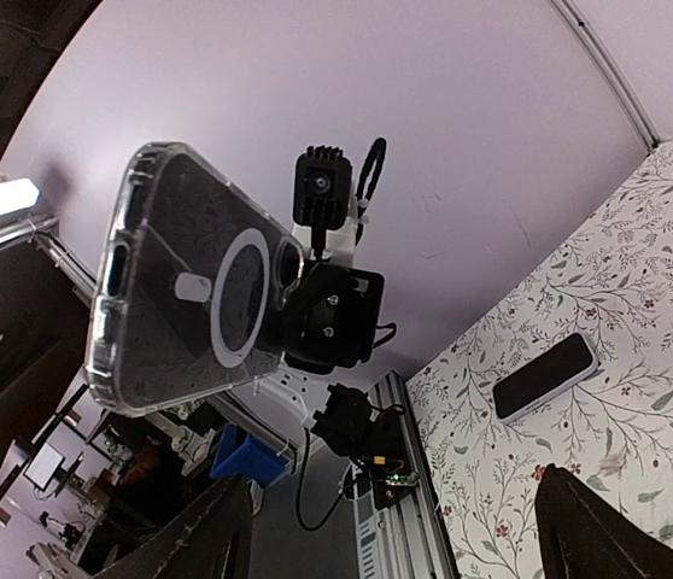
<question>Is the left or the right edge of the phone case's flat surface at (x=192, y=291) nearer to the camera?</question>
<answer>Left.</answer>
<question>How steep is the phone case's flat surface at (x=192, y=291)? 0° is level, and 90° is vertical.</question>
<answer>41 degrees.</answer>
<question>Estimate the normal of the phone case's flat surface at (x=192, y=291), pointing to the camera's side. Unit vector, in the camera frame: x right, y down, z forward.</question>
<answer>x=0.97, y=0.15, z=-0.18</answer>
